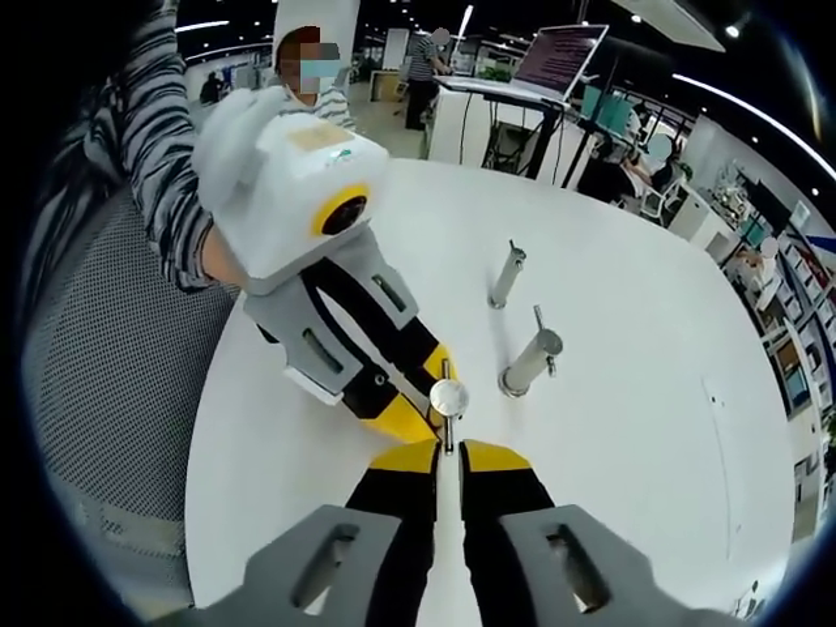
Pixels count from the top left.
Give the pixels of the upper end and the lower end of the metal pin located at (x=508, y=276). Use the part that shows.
(x=522, y=245) and (x=492, y=307)
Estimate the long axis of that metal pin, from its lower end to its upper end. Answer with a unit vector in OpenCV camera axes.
x=0.11, y=-0.61, z=-0.78
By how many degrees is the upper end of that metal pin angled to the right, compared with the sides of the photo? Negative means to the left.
26
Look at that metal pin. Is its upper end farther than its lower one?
no
